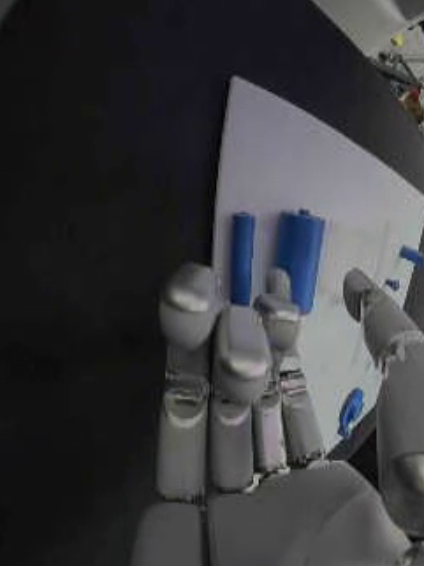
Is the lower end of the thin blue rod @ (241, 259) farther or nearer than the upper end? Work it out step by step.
Ends: lower (240, 306); upper (244, 211)
Axis, upper to lower (right, down, forward): [0.01, 0.95, 0.31]
Result: Farther
